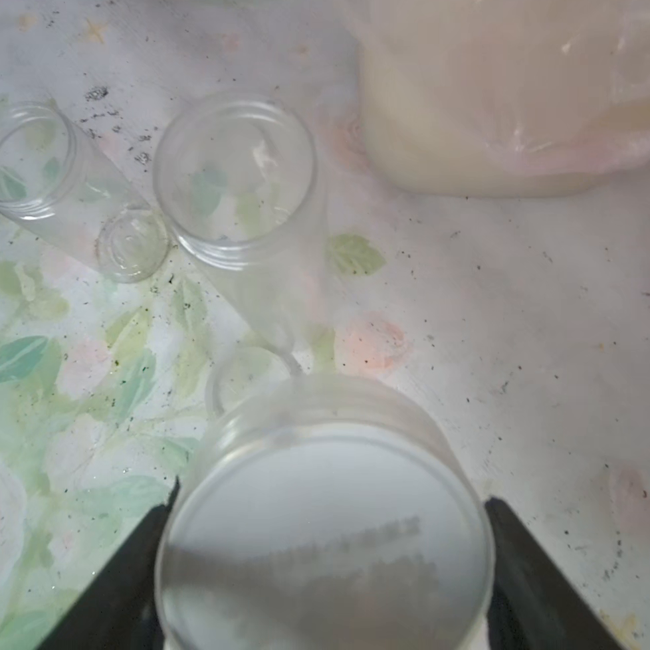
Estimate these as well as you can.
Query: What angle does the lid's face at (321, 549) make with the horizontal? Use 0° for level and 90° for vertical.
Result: 25°
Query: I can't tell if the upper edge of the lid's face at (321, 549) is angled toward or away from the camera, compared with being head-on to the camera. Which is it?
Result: toward the camera
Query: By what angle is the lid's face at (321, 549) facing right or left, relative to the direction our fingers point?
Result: right by 3°
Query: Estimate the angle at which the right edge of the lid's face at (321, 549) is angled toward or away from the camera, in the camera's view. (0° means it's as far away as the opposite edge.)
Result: away from the camera by 3°
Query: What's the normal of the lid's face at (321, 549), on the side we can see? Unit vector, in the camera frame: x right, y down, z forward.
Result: [0.05, 0.26, -0.96]
